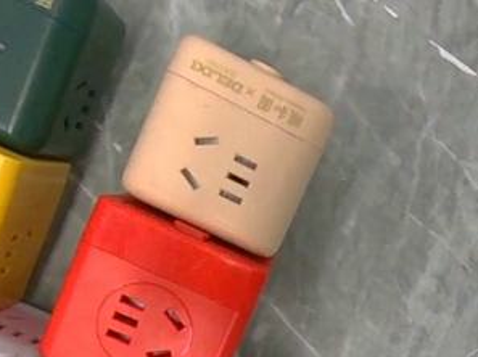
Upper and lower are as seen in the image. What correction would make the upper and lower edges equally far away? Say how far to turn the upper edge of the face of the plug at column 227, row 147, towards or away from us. Turn it towards us by 5°
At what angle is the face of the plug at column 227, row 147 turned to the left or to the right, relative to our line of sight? To the left by 5°
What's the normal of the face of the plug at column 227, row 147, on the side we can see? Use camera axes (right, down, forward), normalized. (-0.08, -0.05, -1.00)
